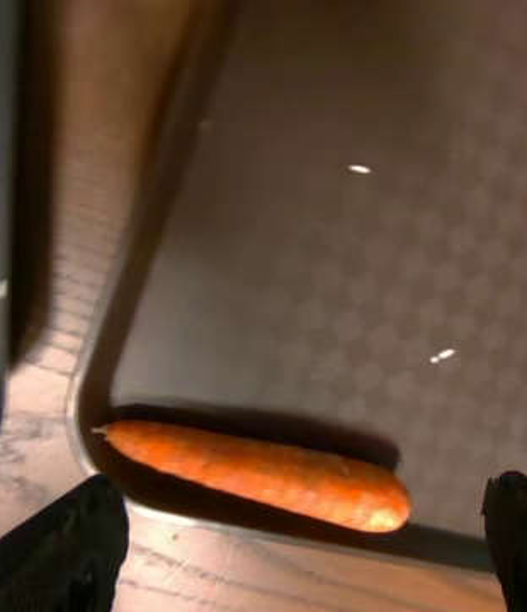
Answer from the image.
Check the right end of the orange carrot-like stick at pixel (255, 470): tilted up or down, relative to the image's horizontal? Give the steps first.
Ends: right (409, 508); left (100, 431)
Result: down
